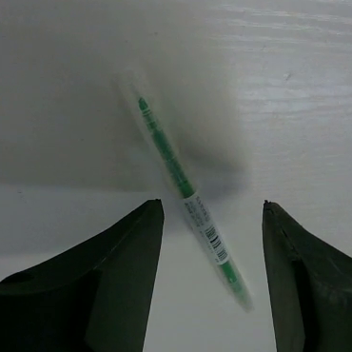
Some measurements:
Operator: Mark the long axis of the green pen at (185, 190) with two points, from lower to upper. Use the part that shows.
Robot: (248, 310) and (124, 72)
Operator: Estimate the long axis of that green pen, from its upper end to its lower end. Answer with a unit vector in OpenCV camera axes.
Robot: (0.37, 0.71, 0.60)
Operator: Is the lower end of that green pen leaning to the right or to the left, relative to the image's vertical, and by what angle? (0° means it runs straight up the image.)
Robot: 27 degrees to the right.
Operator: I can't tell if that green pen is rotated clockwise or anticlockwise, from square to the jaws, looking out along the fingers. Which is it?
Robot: Anticlockwise.
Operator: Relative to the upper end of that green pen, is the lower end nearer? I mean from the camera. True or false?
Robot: False.
